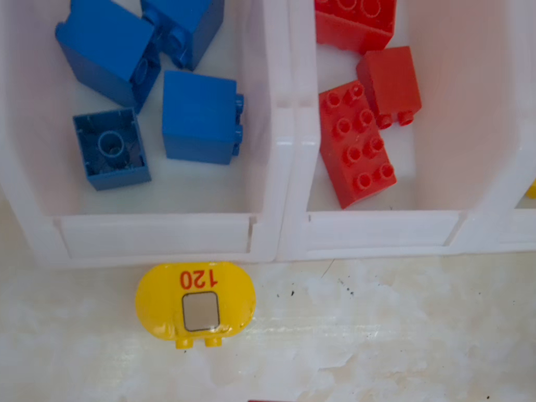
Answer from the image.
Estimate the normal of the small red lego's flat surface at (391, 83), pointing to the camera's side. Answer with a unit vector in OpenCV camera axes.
x=0.19, y=-0.29, z=-0.94
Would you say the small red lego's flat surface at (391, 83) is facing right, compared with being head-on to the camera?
yes
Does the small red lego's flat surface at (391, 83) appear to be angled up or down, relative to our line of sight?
up
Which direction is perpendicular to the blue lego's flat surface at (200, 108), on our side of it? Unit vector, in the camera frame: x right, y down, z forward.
x=0.18, y=-0.28, z=-0.94
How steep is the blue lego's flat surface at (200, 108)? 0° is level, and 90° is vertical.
1 degree
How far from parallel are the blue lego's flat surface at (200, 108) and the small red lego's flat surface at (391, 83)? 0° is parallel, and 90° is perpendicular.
1 degree
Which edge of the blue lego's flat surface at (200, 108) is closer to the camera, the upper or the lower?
lower
